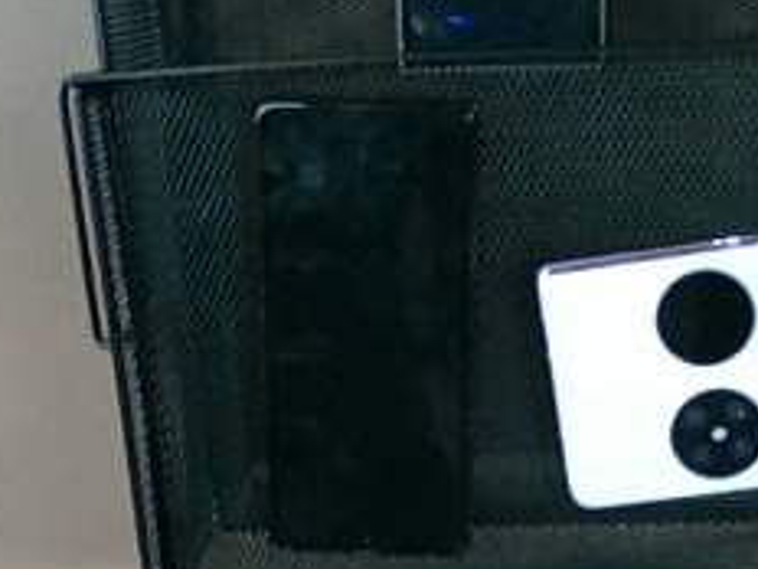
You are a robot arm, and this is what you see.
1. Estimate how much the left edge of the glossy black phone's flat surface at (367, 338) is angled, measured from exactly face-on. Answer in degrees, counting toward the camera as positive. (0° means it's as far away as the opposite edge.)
-4
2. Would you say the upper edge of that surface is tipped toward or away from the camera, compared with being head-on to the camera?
Toward the camera
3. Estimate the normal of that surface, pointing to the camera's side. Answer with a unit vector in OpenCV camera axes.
(-0.07, 0.28, -0.96)
